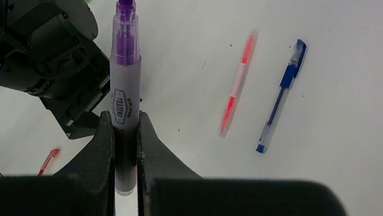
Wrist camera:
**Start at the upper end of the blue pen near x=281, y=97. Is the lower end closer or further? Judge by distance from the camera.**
Closer

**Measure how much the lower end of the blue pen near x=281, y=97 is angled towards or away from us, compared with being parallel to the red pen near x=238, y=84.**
2 degrees away from us

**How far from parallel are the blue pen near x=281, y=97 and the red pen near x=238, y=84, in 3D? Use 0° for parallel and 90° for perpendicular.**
6 degrees

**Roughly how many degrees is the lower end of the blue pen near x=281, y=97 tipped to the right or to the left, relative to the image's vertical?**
21 degrees to the left

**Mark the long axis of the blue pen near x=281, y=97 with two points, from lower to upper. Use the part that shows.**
x=259, y=152 and x=303, y=40

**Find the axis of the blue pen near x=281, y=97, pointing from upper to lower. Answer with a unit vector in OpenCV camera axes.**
(-0.41, 0.89, -0.20)

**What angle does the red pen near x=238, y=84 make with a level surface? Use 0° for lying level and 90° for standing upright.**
0 degrees

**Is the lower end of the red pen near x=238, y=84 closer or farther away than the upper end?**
Closer

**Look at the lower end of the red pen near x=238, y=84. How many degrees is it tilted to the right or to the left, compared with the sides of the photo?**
17 degrees to the left

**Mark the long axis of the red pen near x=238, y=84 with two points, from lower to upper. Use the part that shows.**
x=221, y=135 and x=254, y=31

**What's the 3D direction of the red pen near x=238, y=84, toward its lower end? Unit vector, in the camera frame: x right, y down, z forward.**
(-0.33, 0.91, -0.26)

